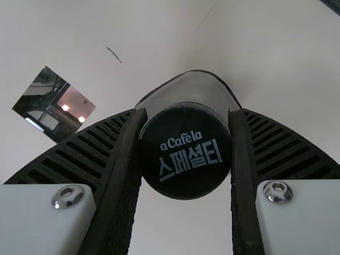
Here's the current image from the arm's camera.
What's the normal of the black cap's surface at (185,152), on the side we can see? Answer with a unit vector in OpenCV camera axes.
x=-0.18, y=0.28, z=-0.94

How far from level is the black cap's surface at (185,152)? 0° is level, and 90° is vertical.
8 deg

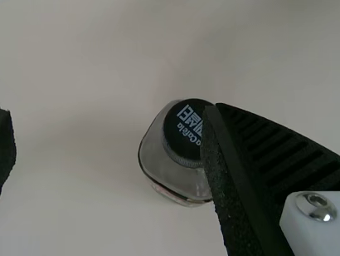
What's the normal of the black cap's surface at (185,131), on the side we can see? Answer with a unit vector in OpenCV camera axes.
x=0.02, y=-0.26, z=-0.97

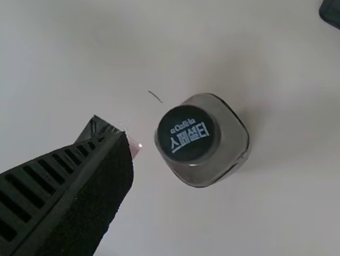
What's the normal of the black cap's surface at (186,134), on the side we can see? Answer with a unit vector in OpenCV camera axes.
x=-0.28, y=-0.11, z=-0.95

